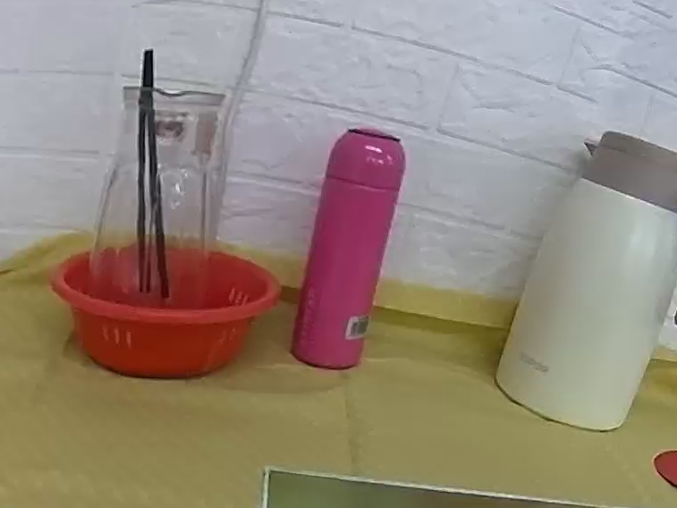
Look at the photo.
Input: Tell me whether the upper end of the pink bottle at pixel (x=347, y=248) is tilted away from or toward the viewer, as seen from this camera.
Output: toward
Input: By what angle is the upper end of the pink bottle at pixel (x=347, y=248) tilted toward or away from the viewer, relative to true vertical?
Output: away by 3 degrees
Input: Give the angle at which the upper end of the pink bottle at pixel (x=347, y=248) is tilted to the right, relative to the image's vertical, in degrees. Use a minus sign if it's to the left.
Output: 13
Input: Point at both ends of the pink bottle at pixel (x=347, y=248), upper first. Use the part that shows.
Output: (x=376, y=131) and (x=322, y=367)
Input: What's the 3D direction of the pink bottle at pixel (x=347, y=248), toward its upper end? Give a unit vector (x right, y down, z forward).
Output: (0.20, -0.96, -0.19)
